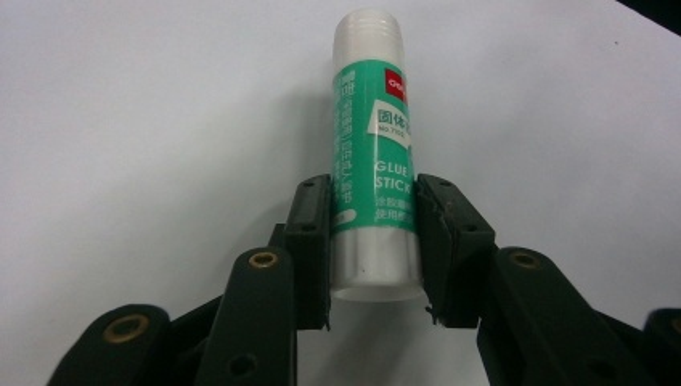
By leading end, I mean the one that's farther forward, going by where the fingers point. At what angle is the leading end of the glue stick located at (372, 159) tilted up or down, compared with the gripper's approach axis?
52 degrees up
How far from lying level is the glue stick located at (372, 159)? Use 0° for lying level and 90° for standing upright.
5 degrees
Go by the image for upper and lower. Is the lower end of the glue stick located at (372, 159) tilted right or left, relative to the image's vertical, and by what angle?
2 degrees right
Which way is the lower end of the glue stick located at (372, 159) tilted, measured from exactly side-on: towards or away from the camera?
towards the camera
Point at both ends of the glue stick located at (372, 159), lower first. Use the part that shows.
(376, 300) and (368, 9)
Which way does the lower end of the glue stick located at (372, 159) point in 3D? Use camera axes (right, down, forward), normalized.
x=-0.01, y=0.93, z=-0.36
